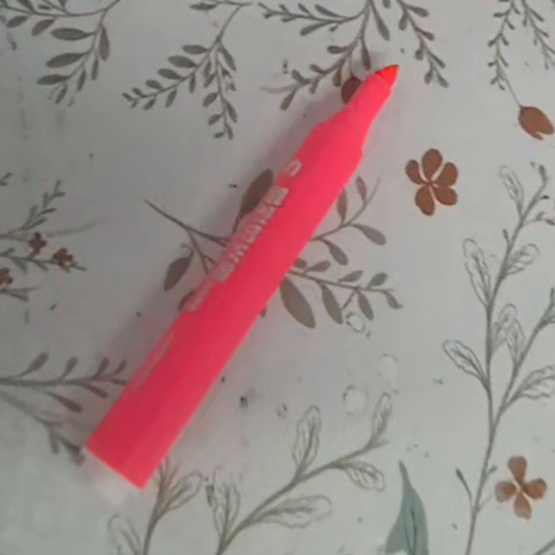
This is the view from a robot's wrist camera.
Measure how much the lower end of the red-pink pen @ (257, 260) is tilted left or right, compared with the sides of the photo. 34 degrees left
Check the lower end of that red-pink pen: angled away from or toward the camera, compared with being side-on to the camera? Toward
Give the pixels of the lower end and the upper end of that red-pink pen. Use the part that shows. (111, 473) and (390, 64)
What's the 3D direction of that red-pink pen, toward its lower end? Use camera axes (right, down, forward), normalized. x=-0.55, y=0.79, z=-0.28
